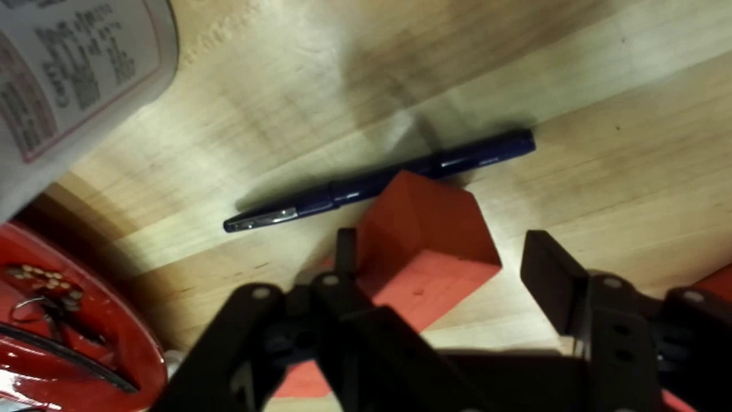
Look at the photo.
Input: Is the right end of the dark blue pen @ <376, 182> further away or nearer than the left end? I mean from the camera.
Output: Nearer
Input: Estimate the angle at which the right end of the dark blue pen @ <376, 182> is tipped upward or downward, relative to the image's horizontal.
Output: 16 deg up
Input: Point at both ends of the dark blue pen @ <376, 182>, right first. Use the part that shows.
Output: <533, 136> and <223, 227>
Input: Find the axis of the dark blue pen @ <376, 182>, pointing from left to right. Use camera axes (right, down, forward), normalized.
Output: x=0.91, y=-0.25, z=-0.34
